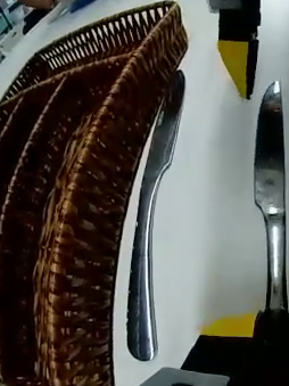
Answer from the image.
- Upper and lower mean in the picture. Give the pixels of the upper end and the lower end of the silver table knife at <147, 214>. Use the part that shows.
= <183, 72> and <141, 360>
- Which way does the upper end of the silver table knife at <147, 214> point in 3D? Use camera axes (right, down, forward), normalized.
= (0.17, -0.92, 0.35)
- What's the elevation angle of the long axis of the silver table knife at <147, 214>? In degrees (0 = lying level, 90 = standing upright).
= 0°
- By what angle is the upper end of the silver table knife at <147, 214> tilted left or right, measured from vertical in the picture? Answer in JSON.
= {"direction": "right", "degrees": 8}
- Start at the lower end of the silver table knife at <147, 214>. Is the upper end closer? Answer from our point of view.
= Nope
